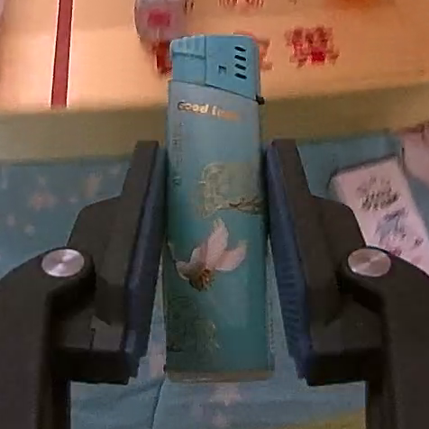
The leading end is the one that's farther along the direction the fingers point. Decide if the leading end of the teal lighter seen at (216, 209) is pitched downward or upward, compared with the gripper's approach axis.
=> Up
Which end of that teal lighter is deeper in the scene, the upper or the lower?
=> Upper
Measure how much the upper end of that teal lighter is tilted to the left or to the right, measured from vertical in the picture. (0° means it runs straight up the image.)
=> Right by 1 deg
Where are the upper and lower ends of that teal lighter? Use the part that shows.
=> (219, 35) and (213, 381)
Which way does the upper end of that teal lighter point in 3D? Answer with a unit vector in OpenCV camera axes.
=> (0.02, -0.98, 0.20)
